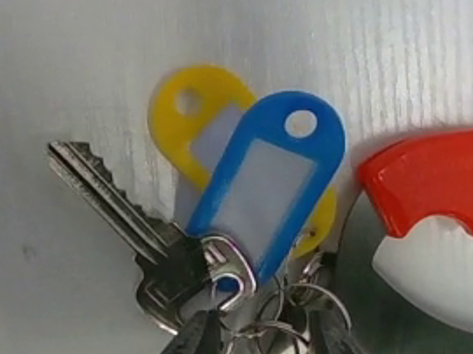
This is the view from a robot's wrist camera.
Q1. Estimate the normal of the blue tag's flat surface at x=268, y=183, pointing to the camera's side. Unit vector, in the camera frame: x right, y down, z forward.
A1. x=0.29, y=0.10, z=-0.95

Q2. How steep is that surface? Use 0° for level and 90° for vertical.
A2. 6 degrees.

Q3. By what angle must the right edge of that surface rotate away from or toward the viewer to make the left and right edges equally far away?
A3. Turn it 20 degrees toward the viewer.

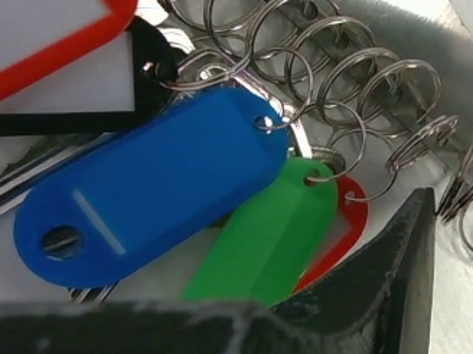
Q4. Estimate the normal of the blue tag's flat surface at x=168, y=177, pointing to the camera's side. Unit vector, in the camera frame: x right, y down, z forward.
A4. x=0.23, y=0.09, z=-0.97

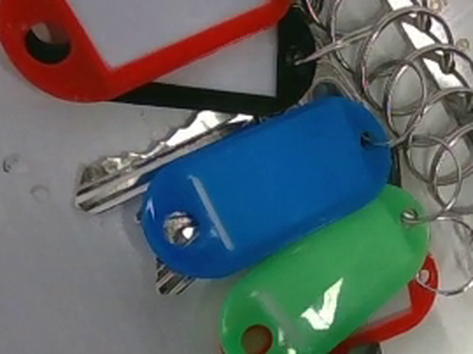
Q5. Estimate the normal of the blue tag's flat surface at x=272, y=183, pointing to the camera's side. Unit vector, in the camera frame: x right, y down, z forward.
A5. x=0.21, y=-0.06, z=-0.98

